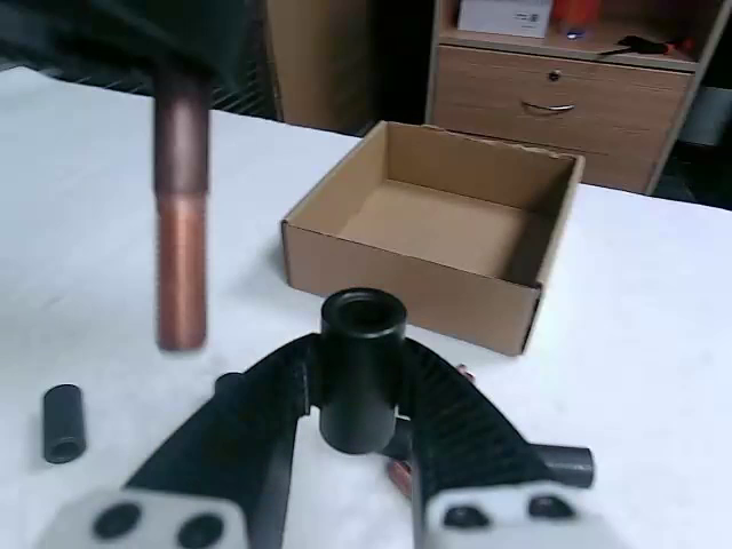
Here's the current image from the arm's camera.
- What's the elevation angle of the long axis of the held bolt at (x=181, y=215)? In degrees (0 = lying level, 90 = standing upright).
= 52°
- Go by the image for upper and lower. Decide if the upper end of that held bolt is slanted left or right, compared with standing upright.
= Right
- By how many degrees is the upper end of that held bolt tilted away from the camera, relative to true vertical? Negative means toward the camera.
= 36
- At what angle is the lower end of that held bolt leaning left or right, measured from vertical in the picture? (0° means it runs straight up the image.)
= 0°
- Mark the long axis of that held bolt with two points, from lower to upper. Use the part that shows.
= (x=182, y=351) and (x=180, y=70)
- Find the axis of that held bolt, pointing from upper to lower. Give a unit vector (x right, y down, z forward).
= [-0.01, 1.00, 0.04]
